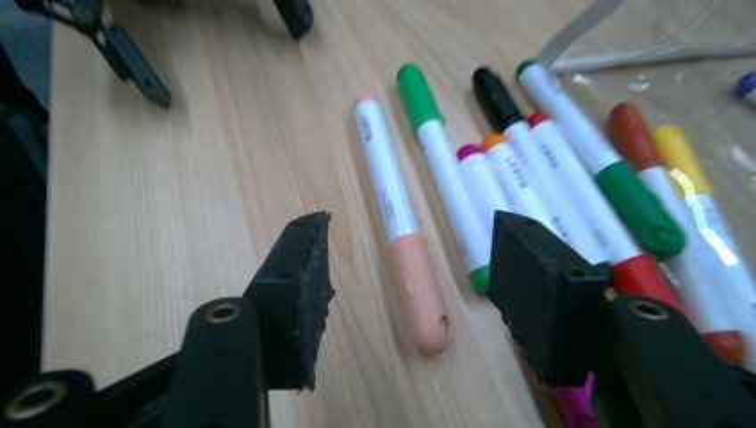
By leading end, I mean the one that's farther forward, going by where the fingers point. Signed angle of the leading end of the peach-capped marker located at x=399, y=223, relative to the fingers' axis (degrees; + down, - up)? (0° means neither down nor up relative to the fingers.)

-44

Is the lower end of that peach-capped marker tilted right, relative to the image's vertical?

yes

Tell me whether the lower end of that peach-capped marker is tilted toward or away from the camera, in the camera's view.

toward

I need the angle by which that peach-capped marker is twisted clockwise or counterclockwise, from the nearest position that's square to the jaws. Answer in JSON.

{"direction": "counterclockwise", "degrees": 18}

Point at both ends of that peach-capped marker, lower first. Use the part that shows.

x=436, y=352 and x=364, y=96

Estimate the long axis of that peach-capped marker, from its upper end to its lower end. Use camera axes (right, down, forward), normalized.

[0.22, 0.86, -0.45]

